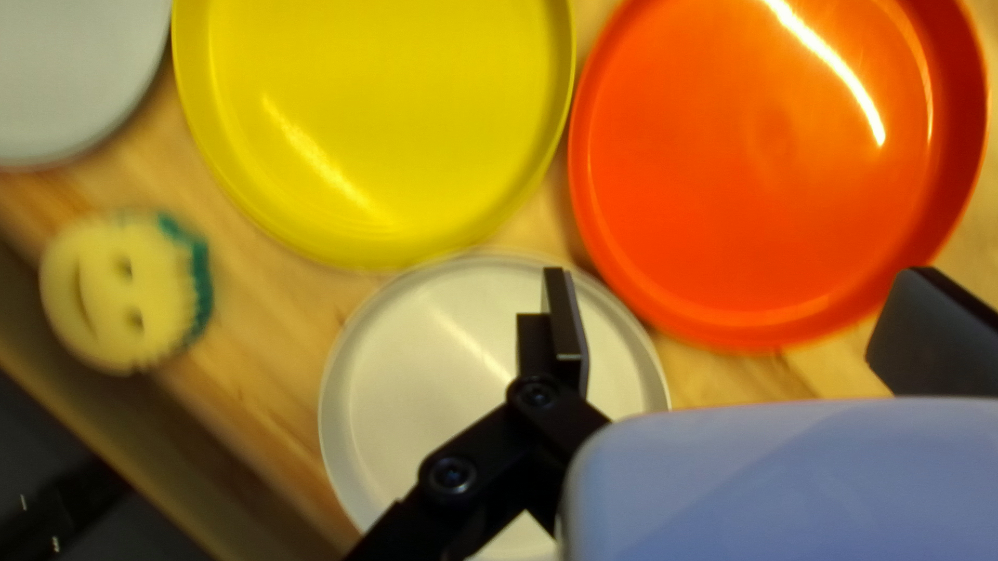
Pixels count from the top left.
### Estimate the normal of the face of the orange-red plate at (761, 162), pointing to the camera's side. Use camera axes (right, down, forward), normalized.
x=-0.05, y=0.19, z=-0.98

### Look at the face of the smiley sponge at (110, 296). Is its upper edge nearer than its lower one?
Yes.

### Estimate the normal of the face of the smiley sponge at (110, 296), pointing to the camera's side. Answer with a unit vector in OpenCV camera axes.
x=-0.03, y=0.18, z=-0.98

